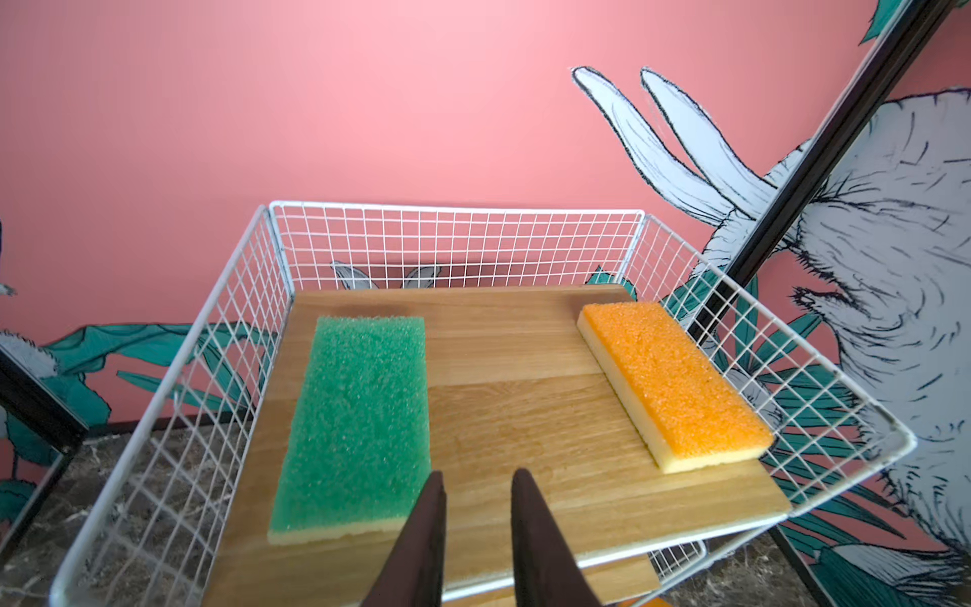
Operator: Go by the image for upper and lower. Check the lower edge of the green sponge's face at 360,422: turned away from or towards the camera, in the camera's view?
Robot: towards
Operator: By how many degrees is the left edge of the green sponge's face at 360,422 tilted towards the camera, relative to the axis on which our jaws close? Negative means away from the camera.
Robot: 8
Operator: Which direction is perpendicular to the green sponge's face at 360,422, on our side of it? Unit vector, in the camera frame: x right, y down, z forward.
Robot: x=0.17, y=-0.74, z=-0.66
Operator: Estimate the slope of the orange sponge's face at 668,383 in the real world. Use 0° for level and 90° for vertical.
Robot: 1°
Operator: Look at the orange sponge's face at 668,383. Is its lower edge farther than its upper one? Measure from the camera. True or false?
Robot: false
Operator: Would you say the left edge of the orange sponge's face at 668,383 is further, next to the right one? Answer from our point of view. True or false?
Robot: false
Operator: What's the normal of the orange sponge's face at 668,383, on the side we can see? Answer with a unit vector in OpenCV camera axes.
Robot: x=0.15, y=-0.76, z=-0.64
